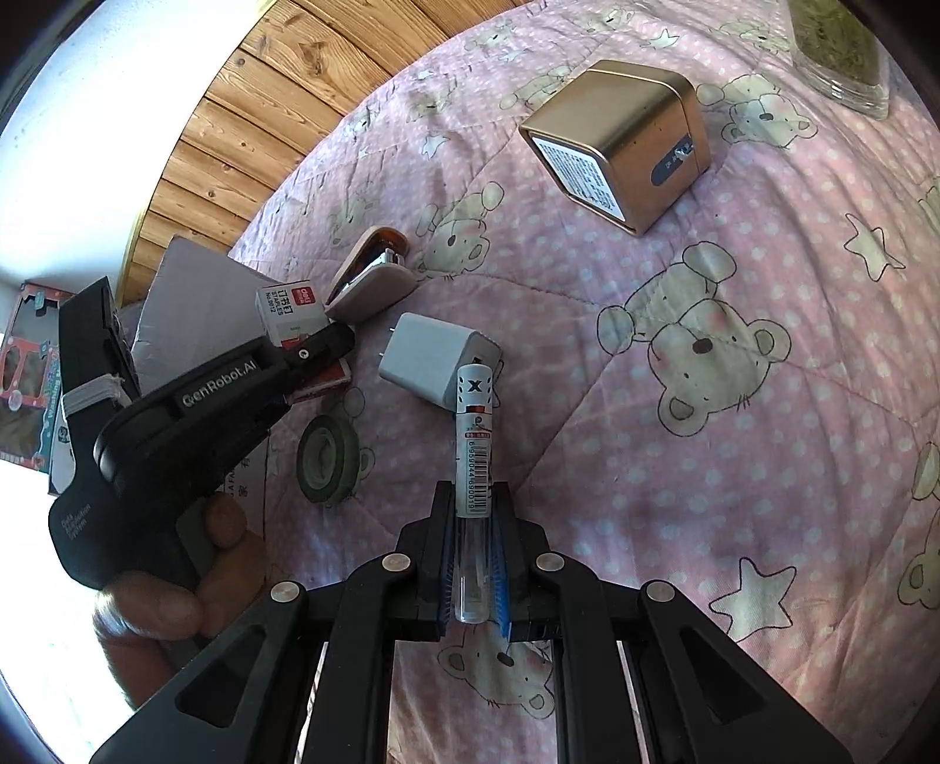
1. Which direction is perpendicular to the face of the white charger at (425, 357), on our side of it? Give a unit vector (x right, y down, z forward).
[-0.58, -0.25, -0.77]
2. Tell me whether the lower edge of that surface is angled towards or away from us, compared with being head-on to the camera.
Towards us
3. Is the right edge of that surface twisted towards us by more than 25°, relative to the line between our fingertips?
Yes
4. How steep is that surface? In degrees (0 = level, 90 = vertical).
1°
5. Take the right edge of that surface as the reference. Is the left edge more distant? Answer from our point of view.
Yes
